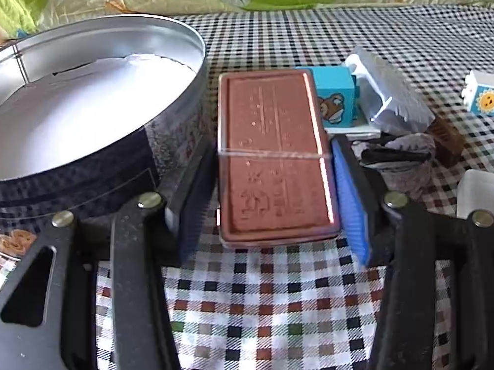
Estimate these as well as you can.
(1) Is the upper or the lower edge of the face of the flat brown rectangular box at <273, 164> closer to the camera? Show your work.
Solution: Normal (right, down, forward): (-0.05, -0.33, -0.94)
Result: Lower
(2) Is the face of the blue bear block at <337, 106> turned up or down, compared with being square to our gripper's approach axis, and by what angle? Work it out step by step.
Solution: Normal (right, down, forward): (-0.15, 0.73, -0.67)
Fingers: (0.07, -0.61, 0.79)
Result: Down by 10°
